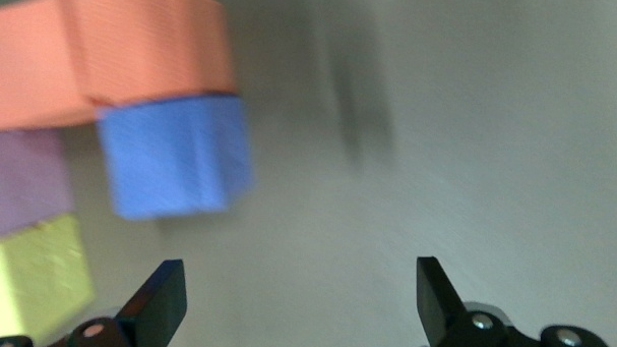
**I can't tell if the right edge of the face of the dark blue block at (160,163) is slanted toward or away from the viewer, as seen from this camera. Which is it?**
toward

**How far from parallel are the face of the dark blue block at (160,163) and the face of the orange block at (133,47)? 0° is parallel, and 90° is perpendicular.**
4 deg

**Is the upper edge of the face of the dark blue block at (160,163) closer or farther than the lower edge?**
closer

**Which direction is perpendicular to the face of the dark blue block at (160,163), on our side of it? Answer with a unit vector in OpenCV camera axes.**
(-0.08, 0.19, -0.98)

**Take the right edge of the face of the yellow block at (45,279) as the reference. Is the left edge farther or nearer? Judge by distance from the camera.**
nearer

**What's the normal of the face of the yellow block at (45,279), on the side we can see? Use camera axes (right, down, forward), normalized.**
(0.97, -0.18, -0.16)

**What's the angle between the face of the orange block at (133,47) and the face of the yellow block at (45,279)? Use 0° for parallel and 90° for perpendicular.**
90 deg

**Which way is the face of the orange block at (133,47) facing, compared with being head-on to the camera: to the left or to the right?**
left

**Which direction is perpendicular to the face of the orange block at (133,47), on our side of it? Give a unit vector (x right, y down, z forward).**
(-0.13, 0.16, -0.98)

